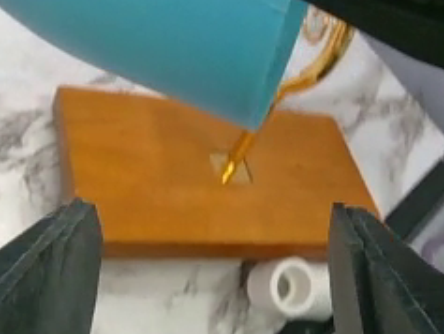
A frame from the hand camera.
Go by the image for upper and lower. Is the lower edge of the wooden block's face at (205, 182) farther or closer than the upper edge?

Closer.

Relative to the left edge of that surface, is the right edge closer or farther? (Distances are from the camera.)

Farther.

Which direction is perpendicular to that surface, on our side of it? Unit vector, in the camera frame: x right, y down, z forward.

x=0.40, y=-0.61, z=-0.69

